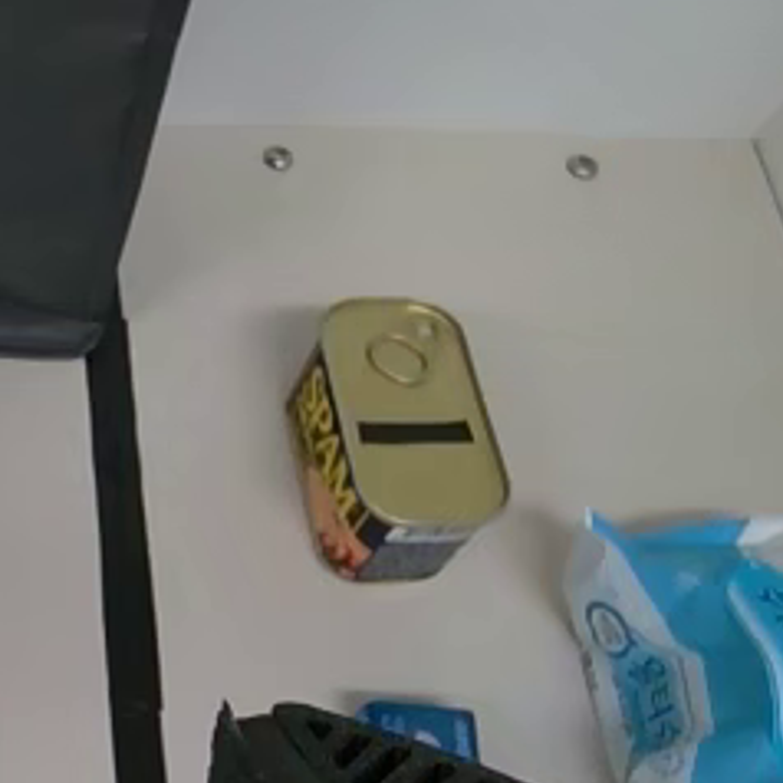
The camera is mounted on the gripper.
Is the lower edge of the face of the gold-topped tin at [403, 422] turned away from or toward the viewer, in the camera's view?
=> Toward
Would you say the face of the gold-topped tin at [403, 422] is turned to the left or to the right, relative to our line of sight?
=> Right
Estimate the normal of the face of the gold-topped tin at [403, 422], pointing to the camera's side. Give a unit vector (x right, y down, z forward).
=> [0.33, -0.60, -0.73]
